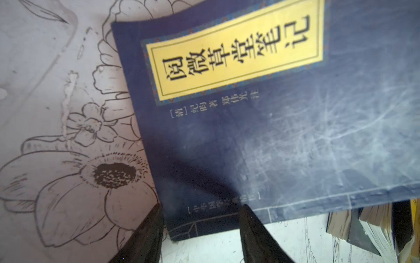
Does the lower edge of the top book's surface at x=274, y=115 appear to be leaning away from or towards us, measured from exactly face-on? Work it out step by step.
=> Normal (right, down, forward): [-0.07, 0.26, -0.96]
Result: away
